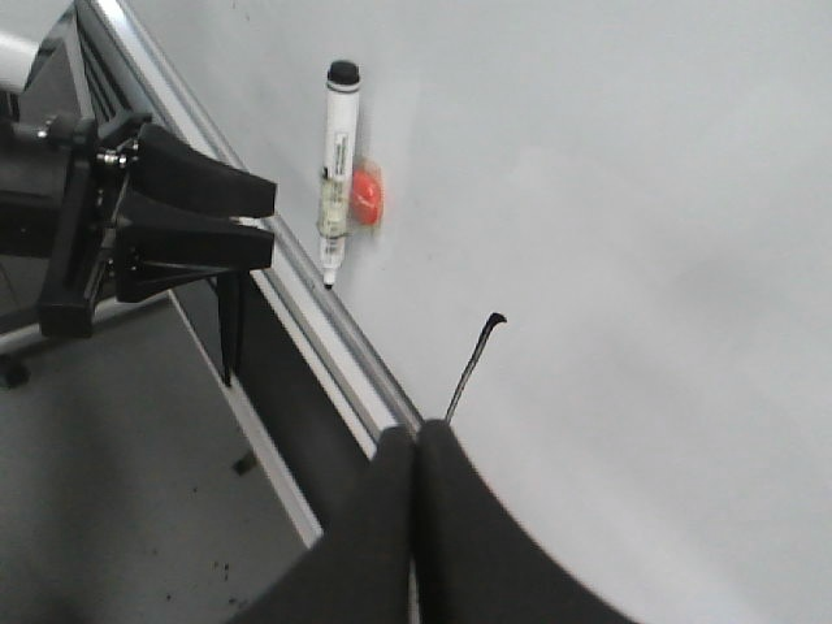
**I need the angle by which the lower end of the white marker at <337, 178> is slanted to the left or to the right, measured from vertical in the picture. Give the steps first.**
Ends: lower <328, 287>; upper <346, 61>
Result: Left by 5°.

